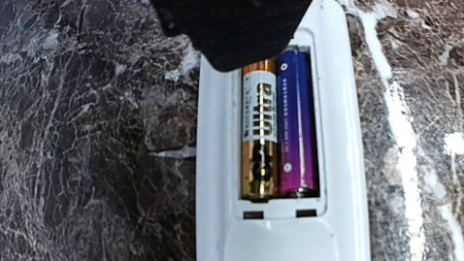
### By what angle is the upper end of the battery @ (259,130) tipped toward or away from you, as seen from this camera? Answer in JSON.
{"direction": "away", "degrees": 21}

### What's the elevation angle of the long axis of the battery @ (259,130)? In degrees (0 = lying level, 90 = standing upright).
1°

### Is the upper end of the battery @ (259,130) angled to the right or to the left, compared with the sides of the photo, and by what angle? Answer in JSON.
{"direction": "right", "degrees": 2}

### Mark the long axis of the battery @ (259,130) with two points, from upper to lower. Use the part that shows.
(261,59) and (257,201)

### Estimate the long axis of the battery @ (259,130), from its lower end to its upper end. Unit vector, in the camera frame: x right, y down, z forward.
[0.05, -0.94, 0.34]

